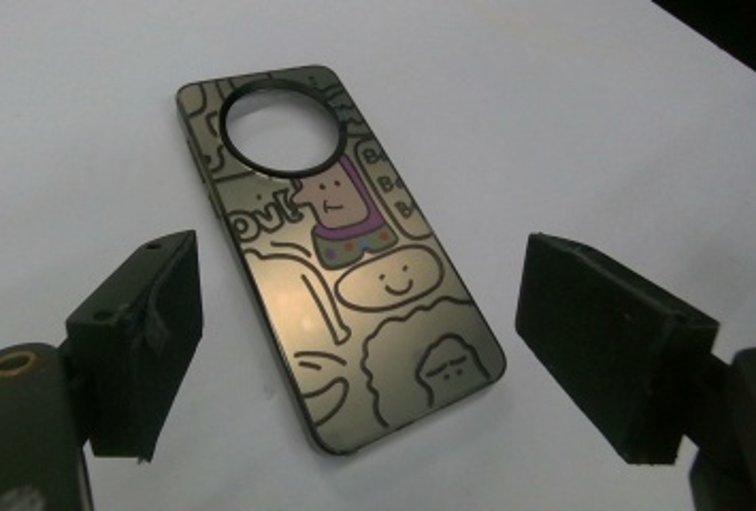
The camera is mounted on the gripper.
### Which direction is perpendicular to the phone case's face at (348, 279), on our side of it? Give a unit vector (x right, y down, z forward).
[0.30, -0.46, -0.84]

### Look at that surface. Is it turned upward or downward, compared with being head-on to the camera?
upward

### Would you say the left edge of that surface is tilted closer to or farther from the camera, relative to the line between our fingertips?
closer to the camera

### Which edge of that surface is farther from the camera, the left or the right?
the right edge

